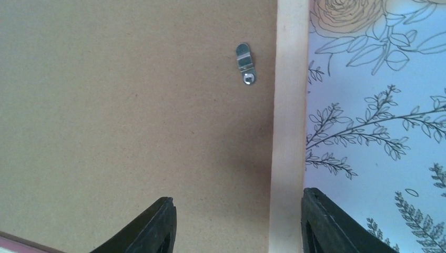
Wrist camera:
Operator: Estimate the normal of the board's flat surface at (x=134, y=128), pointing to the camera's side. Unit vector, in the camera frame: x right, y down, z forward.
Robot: x=-0.34, y=-0.05, z=-0.94
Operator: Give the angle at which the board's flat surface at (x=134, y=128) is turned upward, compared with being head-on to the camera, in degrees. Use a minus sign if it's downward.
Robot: 3
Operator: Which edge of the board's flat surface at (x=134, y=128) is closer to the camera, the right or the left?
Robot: the right edge
